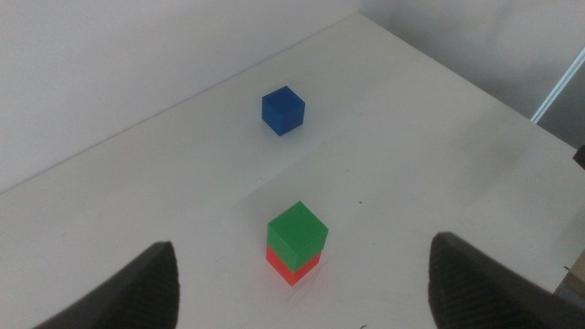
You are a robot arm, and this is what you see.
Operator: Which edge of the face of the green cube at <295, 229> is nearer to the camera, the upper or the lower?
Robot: lower
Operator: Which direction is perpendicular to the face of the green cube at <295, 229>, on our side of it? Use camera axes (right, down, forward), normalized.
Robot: [0.03, -0.57, -0.82]
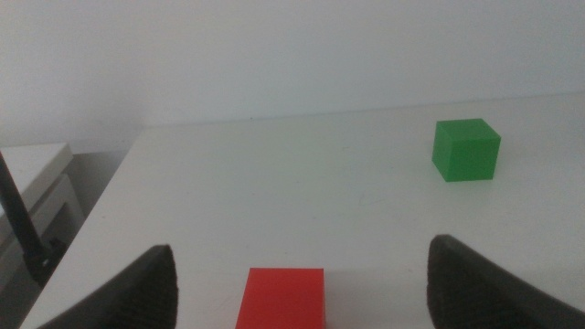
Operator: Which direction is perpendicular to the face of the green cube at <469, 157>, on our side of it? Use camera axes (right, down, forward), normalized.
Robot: [-0.01, 0.53, -0.85]
